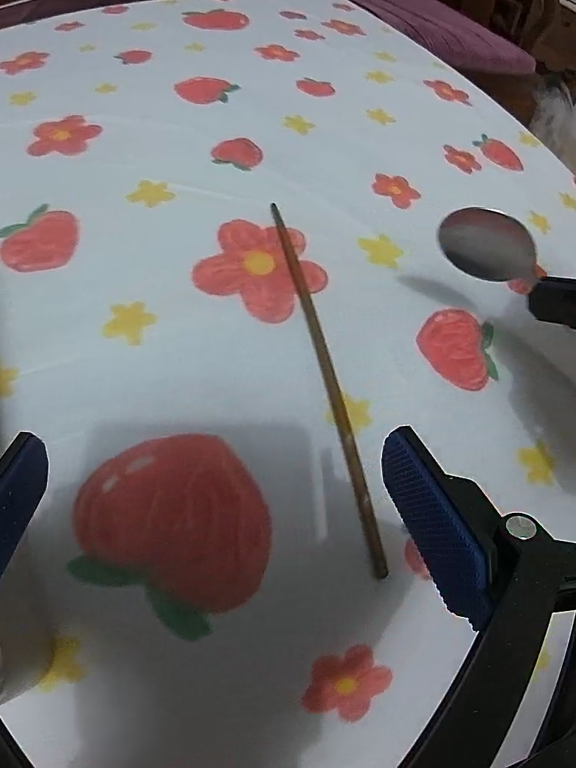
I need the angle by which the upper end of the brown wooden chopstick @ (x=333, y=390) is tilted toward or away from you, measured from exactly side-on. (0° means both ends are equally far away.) Away by 24°.
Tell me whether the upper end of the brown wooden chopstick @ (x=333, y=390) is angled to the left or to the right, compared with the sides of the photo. Left.
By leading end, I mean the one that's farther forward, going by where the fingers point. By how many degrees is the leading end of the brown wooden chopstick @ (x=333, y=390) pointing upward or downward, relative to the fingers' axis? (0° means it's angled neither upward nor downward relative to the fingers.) Up by 41°.
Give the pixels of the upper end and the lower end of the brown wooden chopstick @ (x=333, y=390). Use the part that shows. (x=272, y=203) and (x=382, y=579)
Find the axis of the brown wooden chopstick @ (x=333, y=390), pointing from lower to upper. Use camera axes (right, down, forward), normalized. x=-0.23, y=-0.90, z=0.38
